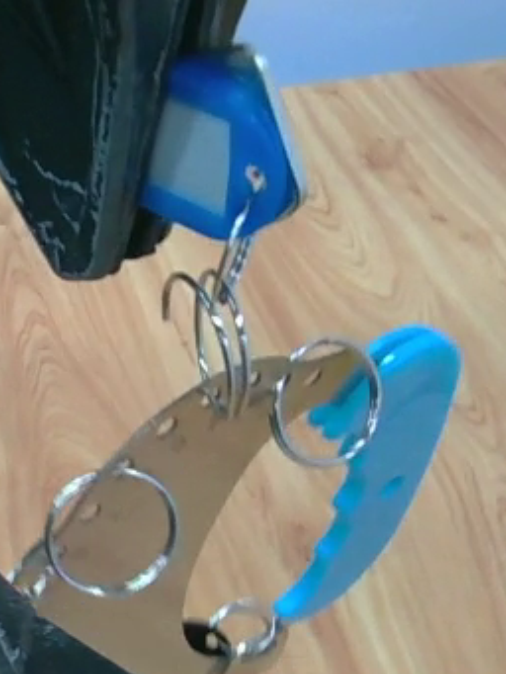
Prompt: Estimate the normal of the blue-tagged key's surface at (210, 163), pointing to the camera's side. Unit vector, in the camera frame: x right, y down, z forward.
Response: [-0.58, 0.51, -0.64]

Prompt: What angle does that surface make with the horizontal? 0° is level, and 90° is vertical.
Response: 87°

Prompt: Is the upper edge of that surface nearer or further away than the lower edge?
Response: nearer

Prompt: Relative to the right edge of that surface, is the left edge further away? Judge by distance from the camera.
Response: yes

